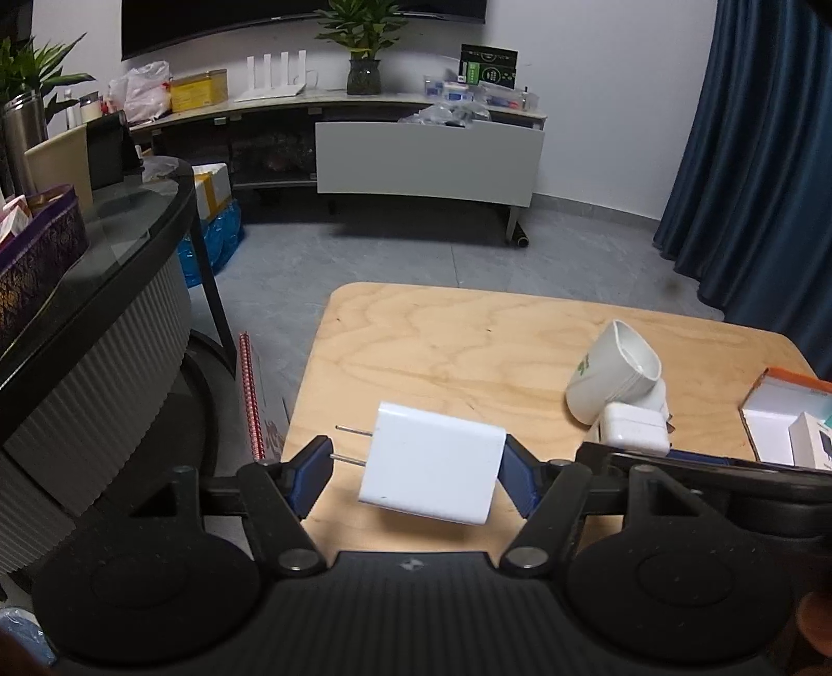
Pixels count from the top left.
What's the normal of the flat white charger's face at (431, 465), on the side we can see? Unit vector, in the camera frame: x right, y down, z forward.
x=0.01, y=-0.28, z=-0.96

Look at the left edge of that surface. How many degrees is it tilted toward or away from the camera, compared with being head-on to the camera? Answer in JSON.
{"direction": "toward", "degrees": 3}

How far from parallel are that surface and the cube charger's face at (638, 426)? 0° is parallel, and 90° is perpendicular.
28°

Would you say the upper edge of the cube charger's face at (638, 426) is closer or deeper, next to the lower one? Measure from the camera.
deeper

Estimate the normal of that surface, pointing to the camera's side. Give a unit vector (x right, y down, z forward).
x=-0.01, y=-0.69, z=-0.72

